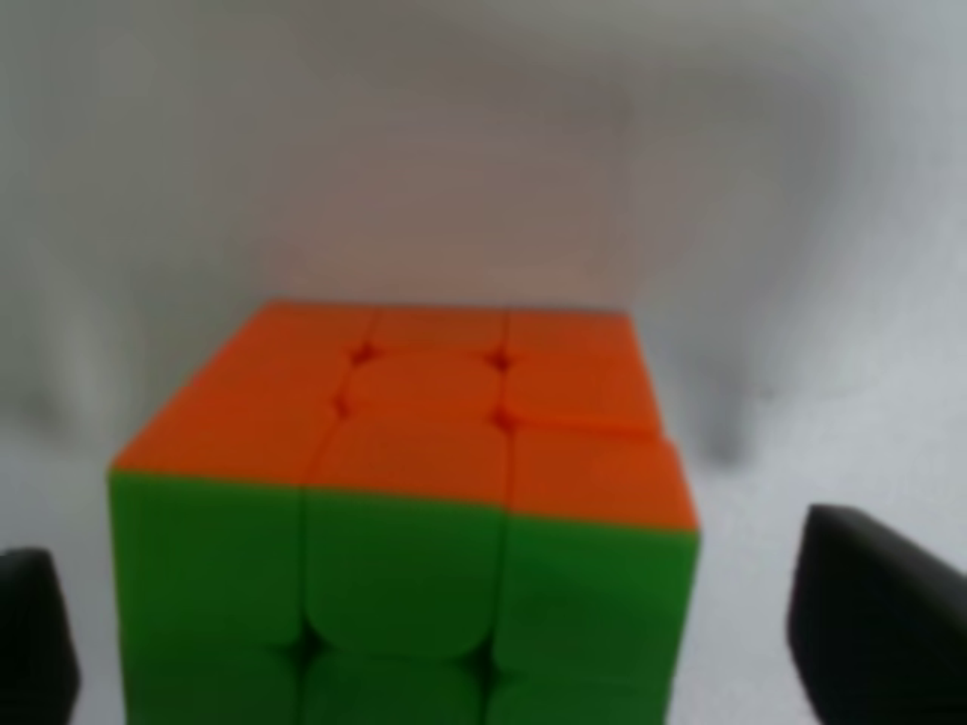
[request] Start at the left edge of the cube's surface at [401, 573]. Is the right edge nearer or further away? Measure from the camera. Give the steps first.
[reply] Normal (right, down, forward): [-0.08, 0.34, -0.94]
Result: nearer
